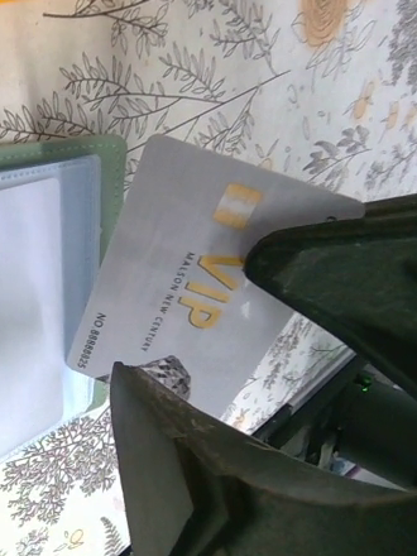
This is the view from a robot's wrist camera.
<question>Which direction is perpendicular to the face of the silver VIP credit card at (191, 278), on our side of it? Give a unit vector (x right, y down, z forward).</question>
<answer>x=-0.06, y=0.52, z=-0.85</answer>
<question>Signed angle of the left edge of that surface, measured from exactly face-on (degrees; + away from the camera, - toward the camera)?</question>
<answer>6</answer>
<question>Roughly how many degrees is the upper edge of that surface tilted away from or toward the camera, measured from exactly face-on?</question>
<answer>32 deg toward</answer>
